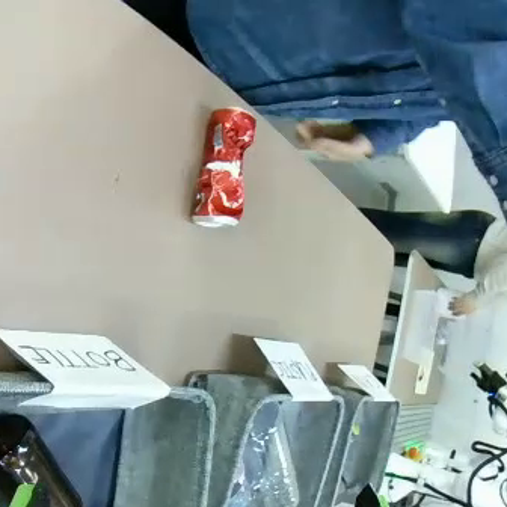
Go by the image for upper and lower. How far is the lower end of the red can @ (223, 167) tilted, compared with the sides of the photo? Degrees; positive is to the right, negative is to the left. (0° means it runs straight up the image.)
-8
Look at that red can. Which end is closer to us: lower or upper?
lower
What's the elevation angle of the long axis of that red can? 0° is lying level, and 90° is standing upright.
3°
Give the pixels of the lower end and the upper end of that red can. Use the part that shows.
(215, 228) and (231, 106)
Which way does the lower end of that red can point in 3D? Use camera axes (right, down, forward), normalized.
x=-0.14, y=0.98, z=-0.17
